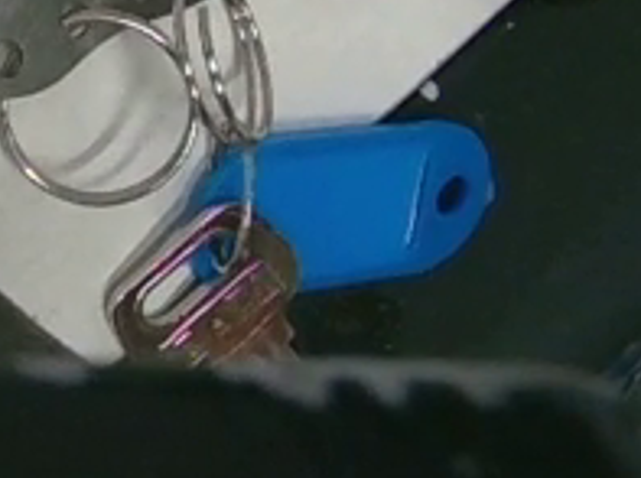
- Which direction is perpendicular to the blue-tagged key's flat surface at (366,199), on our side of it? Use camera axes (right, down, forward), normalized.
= x=0.61, y=0.32, z=-0.73
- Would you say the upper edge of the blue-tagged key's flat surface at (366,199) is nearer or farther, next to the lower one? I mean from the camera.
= Nearer.
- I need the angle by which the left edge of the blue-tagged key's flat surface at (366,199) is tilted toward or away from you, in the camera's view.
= Toward me by 41°.
